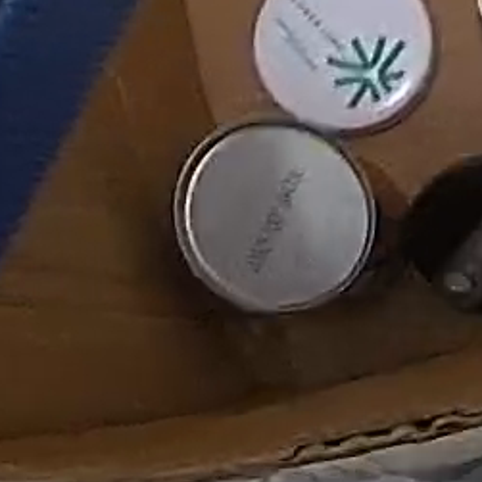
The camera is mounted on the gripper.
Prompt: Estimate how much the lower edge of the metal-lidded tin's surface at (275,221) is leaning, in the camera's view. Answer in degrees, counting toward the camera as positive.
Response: 6

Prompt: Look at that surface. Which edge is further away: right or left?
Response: Left

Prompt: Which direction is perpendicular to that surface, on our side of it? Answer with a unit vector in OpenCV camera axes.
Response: [-0.31, -0.09, -0.95]

